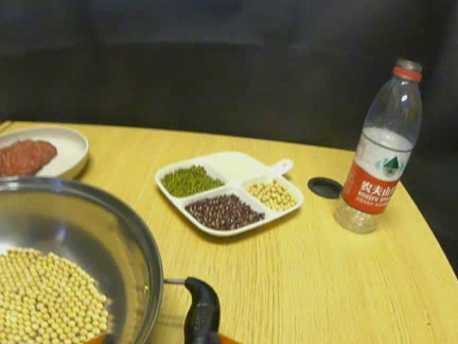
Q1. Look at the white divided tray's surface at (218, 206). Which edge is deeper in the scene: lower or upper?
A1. the upper edge

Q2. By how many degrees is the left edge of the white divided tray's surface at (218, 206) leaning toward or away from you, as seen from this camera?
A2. toward me by 8°

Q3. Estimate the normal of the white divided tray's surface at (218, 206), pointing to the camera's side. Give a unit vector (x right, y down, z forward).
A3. [0.10, -0.83, -0.54]

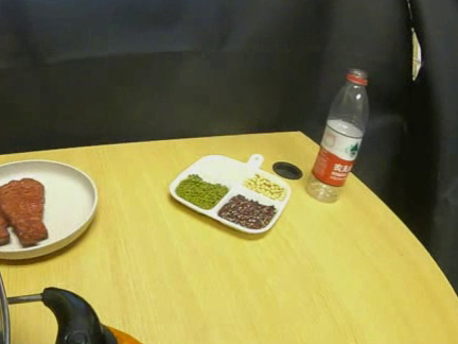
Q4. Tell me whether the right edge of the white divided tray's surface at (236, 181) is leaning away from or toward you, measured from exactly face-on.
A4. away from me

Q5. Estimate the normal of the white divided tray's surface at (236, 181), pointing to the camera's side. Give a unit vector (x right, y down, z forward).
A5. [0.18, -0.82, -0.55]

